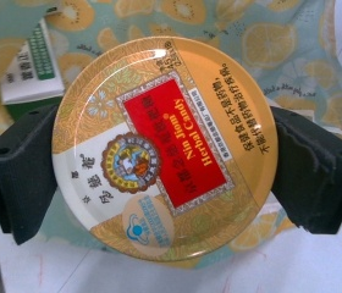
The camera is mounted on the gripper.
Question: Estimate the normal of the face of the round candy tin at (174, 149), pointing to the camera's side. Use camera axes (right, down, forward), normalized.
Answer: x=0.16, y=-0.15, z=-0.98

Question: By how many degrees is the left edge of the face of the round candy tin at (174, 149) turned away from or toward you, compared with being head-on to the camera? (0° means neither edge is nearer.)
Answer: 10° toward me

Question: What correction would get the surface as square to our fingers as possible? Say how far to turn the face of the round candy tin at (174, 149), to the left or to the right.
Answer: turn it 3° to the left

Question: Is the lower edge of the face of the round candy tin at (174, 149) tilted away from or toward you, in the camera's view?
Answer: toward me

